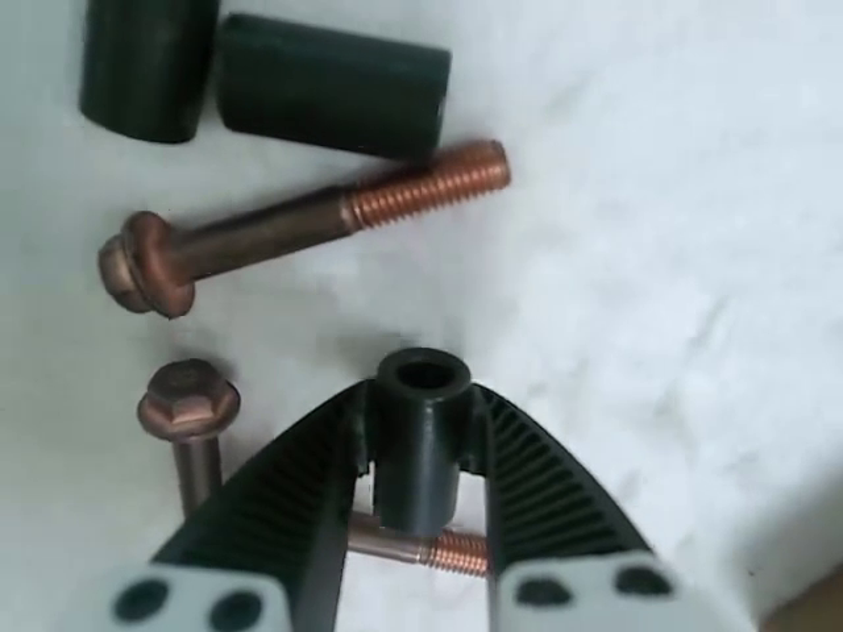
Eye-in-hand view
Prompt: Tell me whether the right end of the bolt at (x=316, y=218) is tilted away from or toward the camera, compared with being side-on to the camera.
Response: toward

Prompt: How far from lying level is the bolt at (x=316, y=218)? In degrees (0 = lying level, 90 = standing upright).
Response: 2 deg

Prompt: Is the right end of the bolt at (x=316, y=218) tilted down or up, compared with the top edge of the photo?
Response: up

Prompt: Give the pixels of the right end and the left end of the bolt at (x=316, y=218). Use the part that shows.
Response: (x=508, y=160) and (x=103, y=282)

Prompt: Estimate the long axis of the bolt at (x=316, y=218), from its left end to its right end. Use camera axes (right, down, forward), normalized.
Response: (0.95, -0.26, -0.16)

